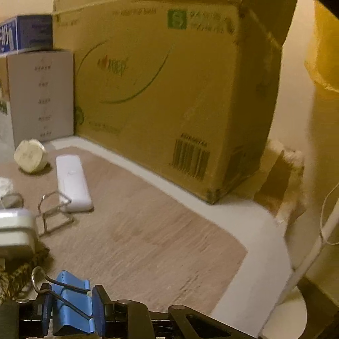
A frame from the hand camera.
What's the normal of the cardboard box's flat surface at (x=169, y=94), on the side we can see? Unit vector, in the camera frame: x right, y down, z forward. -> x=-0.58, y=0.24, z=-0.78
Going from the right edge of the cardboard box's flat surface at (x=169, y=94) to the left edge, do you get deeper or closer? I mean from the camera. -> deeper
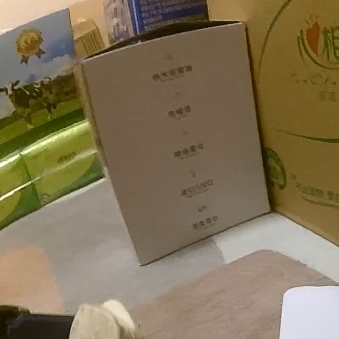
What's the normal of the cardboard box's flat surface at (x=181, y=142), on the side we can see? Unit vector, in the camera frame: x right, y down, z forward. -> x=0.25, y=0.21, z=-0.94
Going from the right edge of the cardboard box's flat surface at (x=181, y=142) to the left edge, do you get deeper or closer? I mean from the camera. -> closer
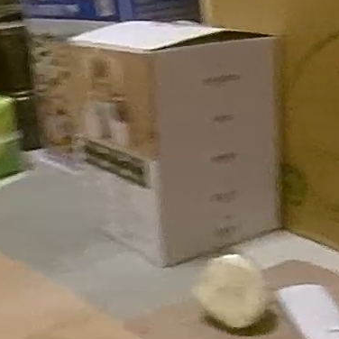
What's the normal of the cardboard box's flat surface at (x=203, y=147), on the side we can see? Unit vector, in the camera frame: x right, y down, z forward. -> x=0.58, y=0.22, z=-0.79
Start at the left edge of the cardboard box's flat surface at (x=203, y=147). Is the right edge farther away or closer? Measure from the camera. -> farther away
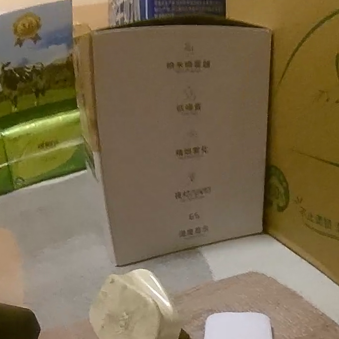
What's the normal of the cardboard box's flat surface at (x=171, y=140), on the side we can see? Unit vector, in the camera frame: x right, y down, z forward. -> x=0.29, y=0.23, z=-0.93
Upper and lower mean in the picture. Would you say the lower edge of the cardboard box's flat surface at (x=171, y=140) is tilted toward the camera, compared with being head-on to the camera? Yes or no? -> no
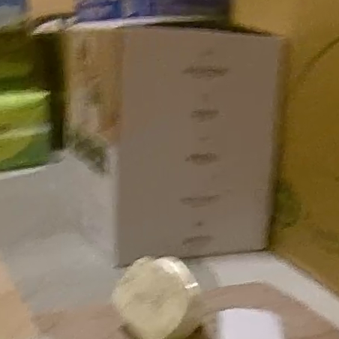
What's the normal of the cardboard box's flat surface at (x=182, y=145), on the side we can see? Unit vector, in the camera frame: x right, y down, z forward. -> x=0.39, y=0.24, z=-0.89
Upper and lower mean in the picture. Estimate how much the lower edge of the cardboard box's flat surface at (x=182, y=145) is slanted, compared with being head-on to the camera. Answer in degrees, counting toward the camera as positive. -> -13
